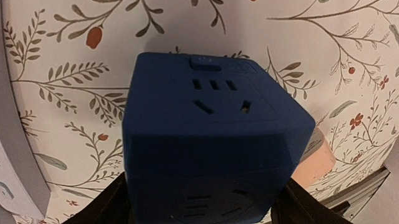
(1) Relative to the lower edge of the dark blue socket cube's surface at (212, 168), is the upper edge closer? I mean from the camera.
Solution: yes
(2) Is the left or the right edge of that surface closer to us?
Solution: left
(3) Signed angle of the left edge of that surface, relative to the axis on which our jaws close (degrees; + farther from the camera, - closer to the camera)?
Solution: -9
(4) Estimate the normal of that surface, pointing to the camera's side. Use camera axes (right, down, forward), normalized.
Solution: (0.17, 0.56, -0.81)
